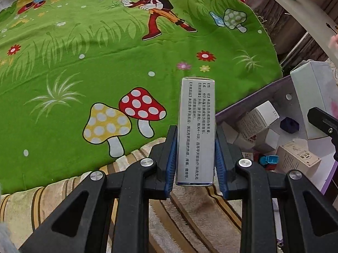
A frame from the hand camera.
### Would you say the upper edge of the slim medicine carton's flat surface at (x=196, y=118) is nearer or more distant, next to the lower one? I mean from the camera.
More distant.

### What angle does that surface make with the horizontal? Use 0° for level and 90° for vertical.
15 degrees.

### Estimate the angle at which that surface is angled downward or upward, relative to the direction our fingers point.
39 degrees up.

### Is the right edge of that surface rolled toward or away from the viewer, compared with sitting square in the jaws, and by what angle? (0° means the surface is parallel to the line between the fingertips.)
4 degrees away.

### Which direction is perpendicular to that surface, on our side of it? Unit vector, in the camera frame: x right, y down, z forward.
[-0.06, -0.17, -0.98]

